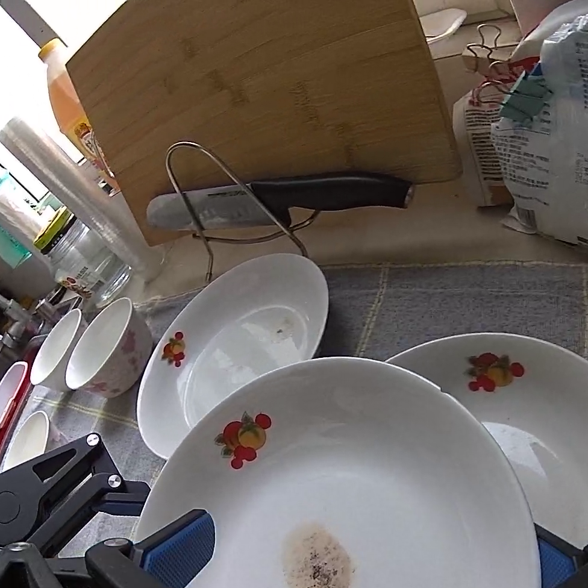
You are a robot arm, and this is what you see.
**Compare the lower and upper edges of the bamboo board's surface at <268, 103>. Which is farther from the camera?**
the lower edge

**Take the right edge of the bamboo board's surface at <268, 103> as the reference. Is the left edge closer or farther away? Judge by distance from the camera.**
farther away

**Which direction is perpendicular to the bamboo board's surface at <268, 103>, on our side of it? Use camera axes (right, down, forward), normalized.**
x=-0.52, y=0.51, z=-0.68

